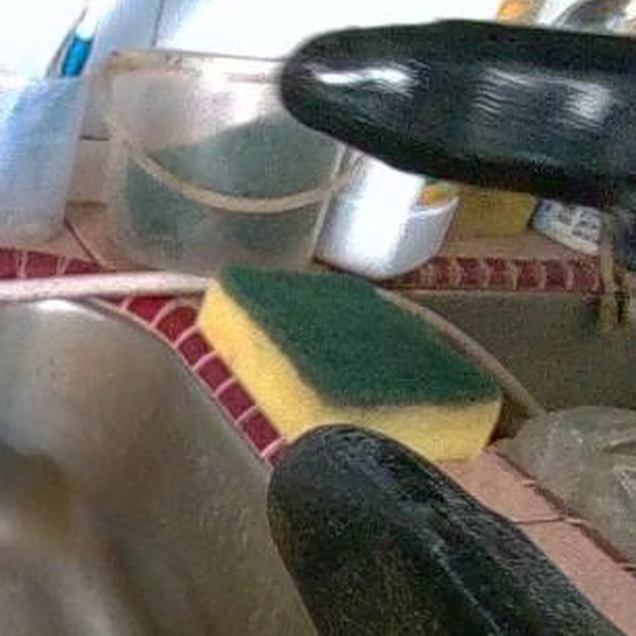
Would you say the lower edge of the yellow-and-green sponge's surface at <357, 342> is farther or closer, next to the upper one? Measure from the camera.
Closer.
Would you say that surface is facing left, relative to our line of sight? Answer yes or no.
No.
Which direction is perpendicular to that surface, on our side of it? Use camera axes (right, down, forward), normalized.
(0.30, -0.84, -0.44)
